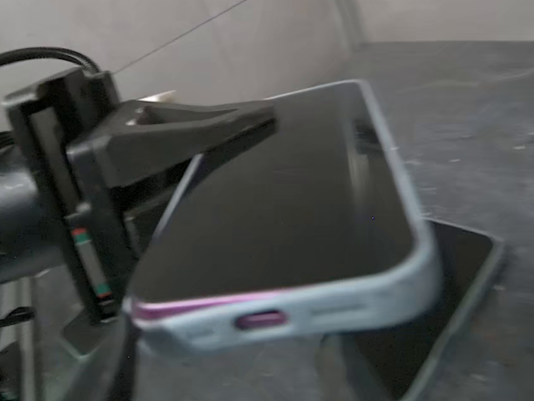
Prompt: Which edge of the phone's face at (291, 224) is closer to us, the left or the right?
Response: Right.

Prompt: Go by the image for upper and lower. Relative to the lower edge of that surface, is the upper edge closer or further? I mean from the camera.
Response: Further.

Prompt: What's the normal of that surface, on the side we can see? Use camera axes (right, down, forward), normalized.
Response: (-0.25, -0.86, -0.44)

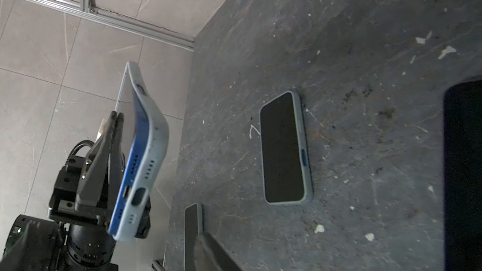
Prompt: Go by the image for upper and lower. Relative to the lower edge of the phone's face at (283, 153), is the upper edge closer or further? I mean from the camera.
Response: Further.

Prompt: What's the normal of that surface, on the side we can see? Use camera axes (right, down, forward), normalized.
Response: (-0.83, -0.20, -0.51)

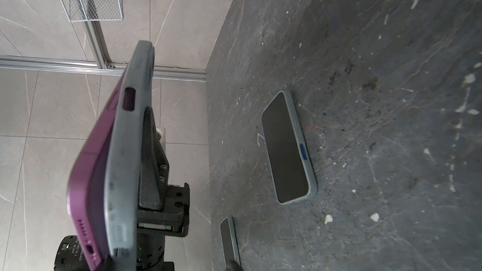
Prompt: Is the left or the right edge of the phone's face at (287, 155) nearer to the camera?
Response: Right.

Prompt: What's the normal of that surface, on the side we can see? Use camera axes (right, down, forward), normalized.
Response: (-0.92, -0.03, -0.39)

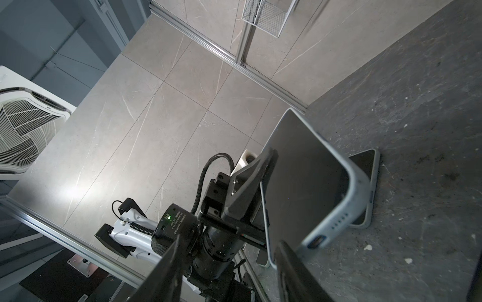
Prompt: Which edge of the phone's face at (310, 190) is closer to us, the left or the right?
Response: Right.

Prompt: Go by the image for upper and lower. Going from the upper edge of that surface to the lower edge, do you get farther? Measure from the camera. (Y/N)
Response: N

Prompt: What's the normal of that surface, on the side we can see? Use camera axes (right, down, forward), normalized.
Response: (-0.90, -0.41, -0.12)

